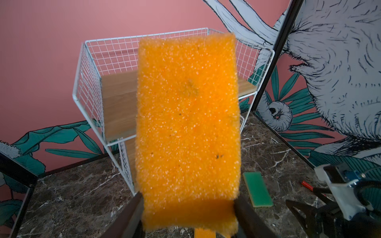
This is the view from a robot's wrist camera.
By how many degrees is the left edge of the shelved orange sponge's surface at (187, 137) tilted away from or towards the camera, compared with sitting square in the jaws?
away by 2°
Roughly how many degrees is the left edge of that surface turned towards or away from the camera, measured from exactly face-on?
away by 1°
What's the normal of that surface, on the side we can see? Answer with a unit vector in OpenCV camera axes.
(0.01, -0.06, -1.00)
